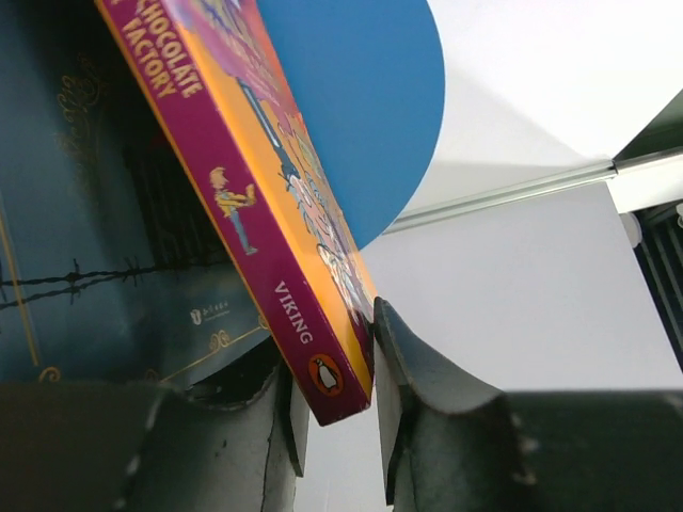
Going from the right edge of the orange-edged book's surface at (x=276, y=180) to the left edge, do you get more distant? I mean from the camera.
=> No
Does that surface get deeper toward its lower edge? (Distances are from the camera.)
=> No
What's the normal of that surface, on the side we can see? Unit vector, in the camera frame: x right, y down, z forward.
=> (0.91, -0.39, -0.15)
